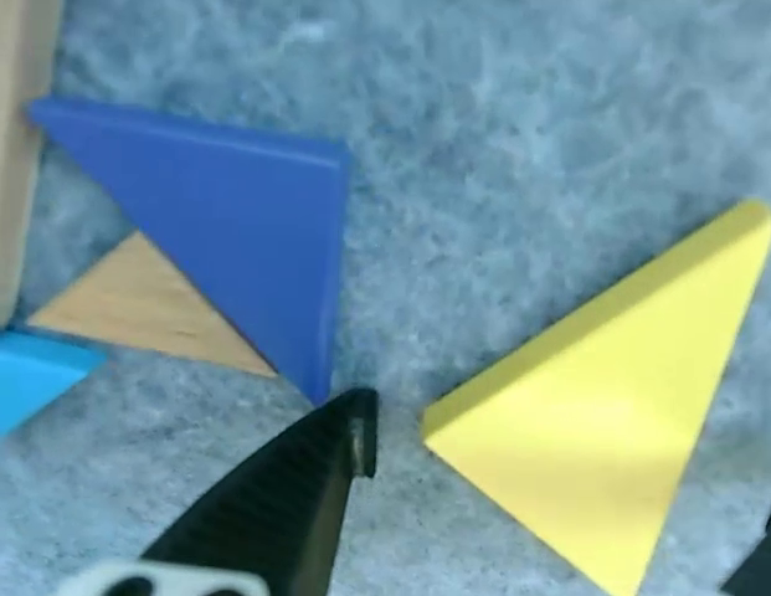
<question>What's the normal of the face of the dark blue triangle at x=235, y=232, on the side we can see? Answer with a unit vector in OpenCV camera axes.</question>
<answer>[-0.17, 0.49, -0.85]</answer>
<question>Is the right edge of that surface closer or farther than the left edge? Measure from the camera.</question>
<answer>Closer</answer>
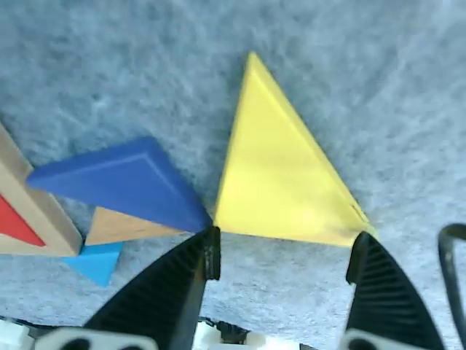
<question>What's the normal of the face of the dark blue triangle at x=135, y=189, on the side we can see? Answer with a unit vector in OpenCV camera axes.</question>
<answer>[-0.08, 0.75, -0.66]</answer>
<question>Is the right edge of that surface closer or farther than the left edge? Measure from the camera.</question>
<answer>Closer</answer>
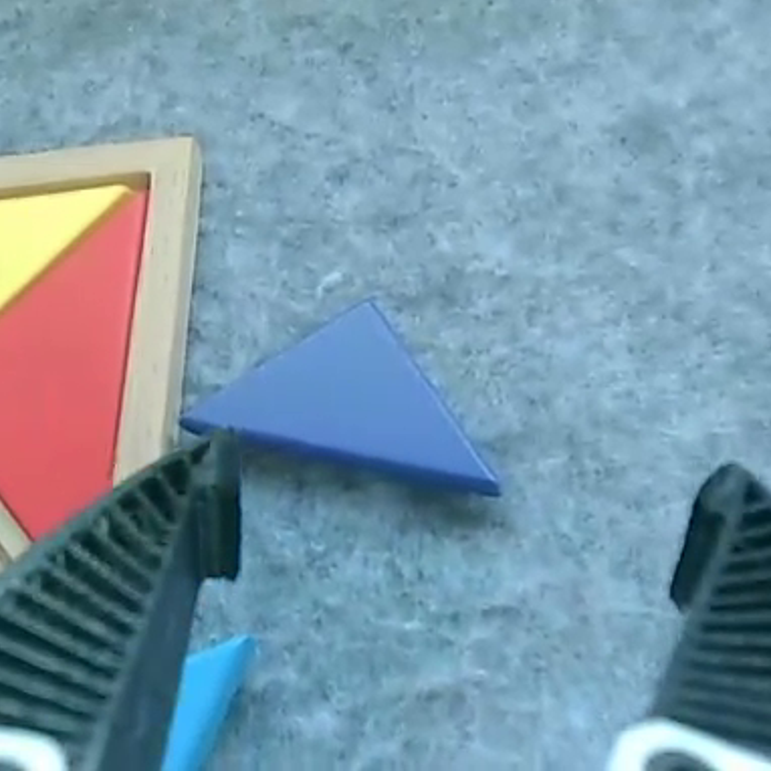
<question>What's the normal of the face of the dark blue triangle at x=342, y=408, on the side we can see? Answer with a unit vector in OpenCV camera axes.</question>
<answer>[-0.17, -0.36, -0.92]</answer>
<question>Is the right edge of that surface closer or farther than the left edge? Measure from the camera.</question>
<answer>Closer</answer>
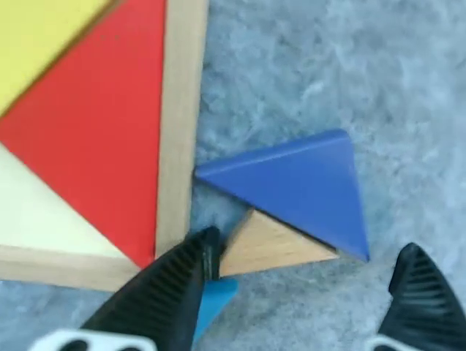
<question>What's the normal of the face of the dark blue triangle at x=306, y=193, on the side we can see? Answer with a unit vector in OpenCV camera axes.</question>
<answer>[-0.06, 0.40, -0.91]</answer>
